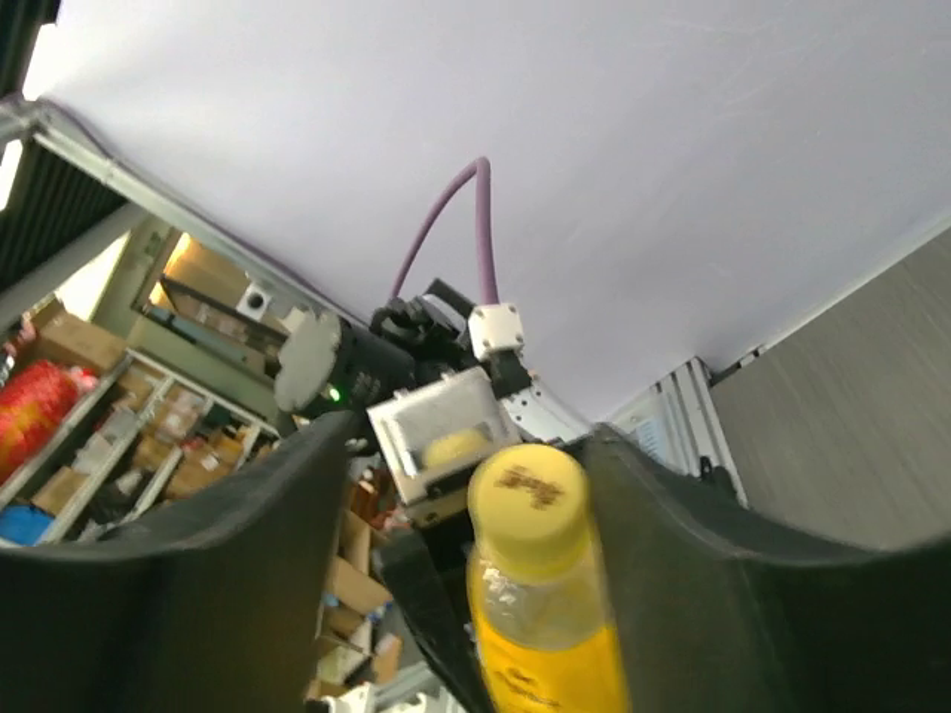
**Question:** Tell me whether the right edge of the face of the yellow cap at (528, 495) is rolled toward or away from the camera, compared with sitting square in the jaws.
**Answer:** toward

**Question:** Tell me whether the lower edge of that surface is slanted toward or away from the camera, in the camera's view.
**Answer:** toward

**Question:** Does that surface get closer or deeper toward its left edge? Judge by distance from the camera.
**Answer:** deeper

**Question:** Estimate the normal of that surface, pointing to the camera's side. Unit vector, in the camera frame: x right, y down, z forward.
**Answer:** [-0.45, -0.55, -0.70]

